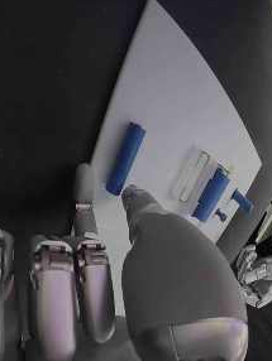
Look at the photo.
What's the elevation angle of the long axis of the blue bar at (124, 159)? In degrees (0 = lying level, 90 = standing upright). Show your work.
Ends: upper (138, 124); lower (110, 194)
Axis, lower to upper (right, down, forward): [0.46, -0.85, -0.26]
Up: [0.50, 0.47, -0.73]
Result: 1 degree.

